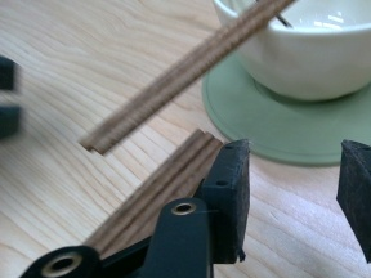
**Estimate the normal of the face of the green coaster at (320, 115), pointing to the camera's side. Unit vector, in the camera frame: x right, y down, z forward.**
[-0.29, -0.62, -0.73]

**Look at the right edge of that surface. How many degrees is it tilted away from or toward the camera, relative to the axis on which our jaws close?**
toward by 4°

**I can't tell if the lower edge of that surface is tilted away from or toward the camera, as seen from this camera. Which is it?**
toward

